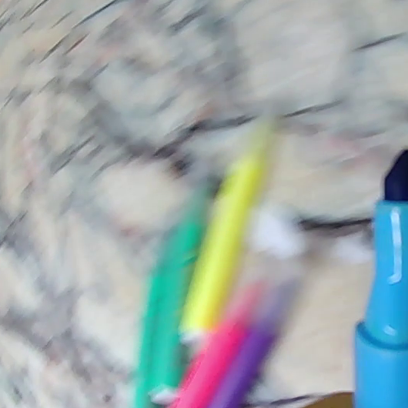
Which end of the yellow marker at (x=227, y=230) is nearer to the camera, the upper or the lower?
Lower.

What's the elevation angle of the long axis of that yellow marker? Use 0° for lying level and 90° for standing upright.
4 deg.

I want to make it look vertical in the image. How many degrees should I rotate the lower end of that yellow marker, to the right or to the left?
Turn it 18 deg right.

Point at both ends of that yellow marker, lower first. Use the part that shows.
(x=194, y=342) and (x=265, y=118)

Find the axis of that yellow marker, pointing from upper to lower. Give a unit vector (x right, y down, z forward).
[-0.34, 0.92, -0.19]

